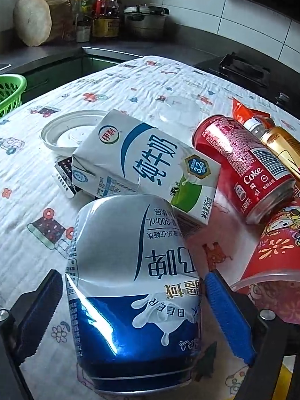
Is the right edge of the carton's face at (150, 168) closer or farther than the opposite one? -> farther
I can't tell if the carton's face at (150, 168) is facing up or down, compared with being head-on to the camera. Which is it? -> up
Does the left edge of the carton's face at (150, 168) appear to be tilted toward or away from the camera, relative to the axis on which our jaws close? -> toward
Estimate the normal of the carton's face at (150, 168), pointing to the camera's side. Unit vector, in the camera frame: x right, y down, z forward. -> (0.32, -0.46, -0.83)
